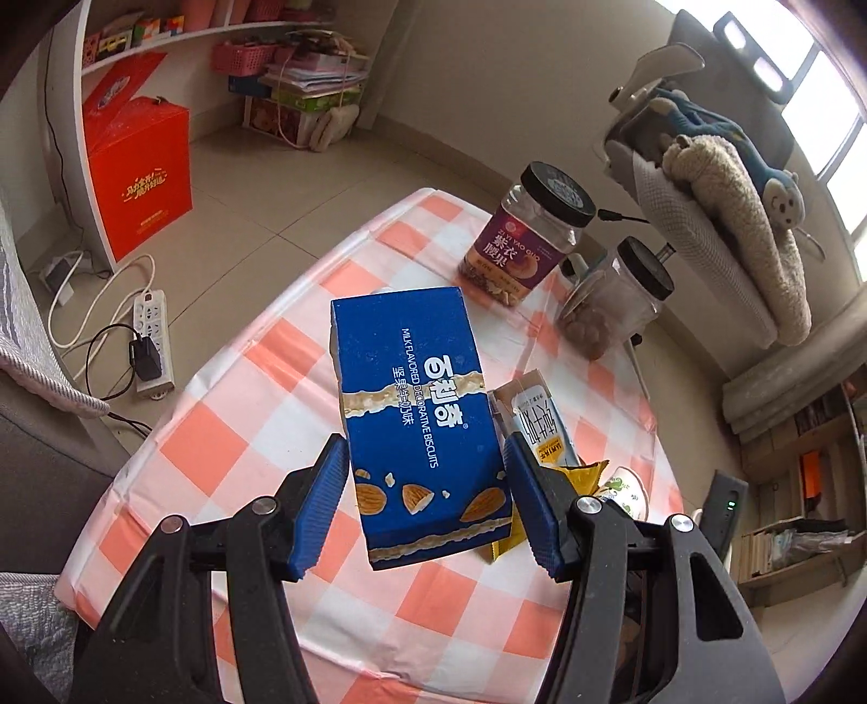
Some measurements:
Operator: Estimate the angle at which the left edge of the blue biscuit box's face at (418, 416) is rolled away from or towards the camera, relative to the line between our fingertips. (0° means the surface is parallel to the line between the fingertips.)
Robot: 8 deg towards
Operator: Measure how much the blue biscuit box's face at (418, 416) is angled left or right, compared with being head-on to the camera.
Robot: 8 deg right
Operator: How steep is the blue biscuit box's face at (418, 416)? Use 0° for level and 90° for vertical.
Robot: 17 deg
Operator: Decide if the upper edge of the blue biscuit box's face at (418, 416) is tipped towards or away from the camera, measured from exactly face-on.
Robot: away
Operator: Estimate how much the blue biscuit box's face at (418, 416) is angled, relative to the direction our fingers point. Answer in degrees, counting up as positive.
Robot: 33
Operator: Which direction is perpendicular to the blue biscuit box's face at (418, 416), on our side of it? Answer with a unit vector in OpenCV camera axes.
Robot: x=0.18, y=-0.32, z=-0.93
